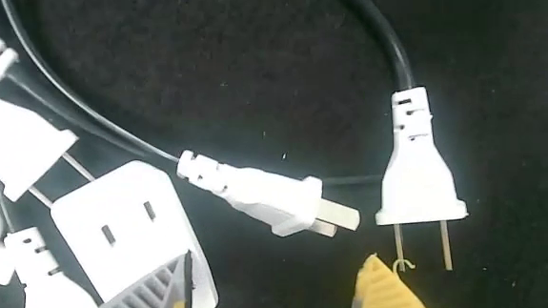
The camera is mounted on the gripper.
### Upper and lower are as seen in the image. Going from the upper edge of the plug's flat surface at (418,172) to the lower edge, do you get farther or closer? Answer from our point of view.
Farther

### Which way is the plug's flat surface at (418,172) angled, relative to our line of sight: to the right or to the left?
Right

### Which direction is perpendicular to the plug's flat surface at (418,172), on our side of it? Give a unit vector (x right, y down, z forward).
(0.08, 0.14, -0.99)

